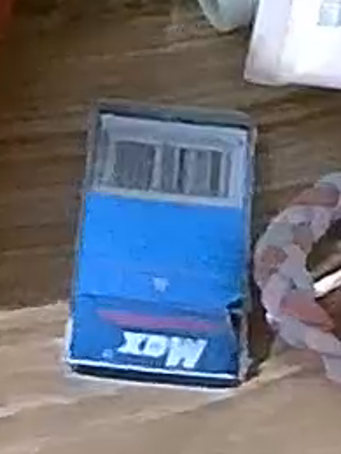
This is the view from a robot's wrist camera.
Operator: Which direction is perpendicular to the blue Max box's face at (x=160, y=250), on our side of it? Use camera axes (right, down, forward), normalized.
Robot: [0.01, -0.30, -0.95]
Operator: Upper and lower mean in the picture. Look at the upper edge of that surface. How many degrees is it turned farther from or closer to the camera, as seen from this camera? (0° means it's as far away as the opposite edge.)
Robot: farther by 16 degrees
